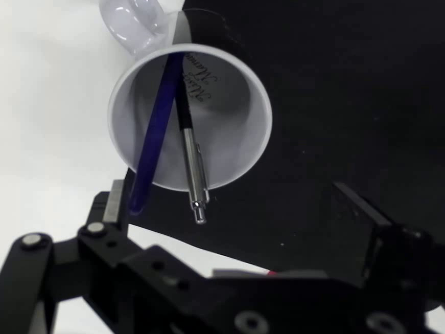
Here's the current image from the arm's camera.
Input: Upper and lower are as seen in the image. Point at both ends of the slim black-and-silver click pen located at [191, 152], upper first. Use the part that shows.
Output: [179, 81] and [203, 223]
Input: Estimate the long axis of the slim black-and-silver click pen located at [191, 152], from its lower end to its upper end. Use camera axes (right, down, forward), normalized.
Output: x=-0.19, y=-0.91, z=0.37
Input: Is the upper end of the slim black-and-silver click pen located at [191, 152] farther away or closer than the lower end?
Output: farther away
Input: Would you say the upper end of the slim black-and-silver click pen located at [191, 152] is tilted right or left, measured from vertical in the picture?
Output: left
